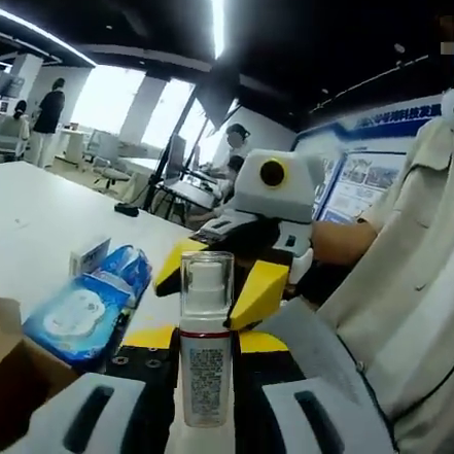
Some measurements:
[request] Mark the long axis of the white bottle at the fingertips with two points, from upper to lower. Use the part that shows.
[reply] (207,252) and (206,427)
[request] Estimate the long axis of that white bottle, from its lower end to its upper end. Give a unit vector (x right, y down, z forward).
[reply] [-0.03, -0.94, 0.34]
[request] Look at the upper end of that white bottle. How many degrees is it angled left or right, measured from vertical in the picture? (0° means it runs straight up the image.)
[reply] 0°.
